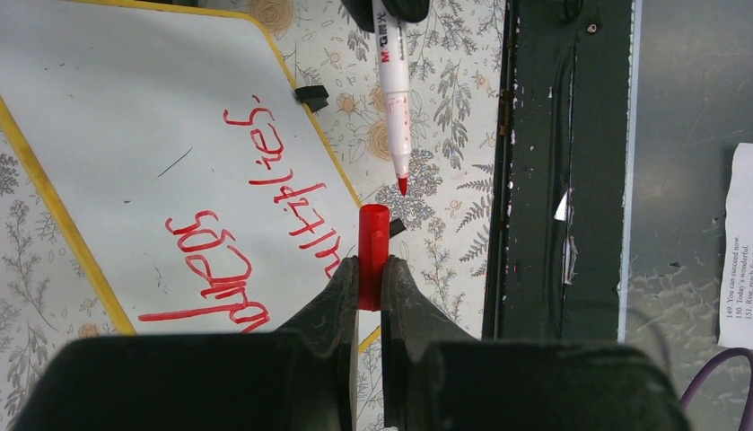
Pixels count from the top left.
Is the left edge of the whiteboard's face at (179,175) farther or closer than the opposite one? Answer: closer
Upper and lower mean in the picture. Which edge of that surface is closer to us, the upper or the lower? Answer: the lower edge
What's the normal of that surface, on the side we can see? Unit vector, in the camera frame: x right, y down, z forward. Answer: (0.68, -0.36, -0.64)
